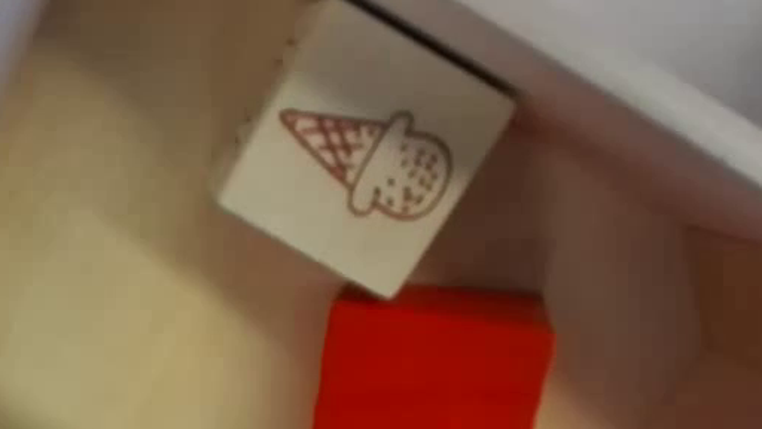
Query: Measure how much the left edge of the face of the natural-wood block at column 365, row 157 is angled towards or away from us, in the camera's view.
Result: towards by 6°
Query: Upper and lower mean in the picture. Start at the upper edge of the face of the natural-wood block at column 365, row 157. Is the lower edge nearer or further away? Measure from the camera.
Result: further away
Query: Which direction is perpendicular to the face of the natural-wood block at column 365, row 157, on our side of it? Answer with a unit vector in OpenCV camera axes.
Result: (0.12, 0.22, -0.97)
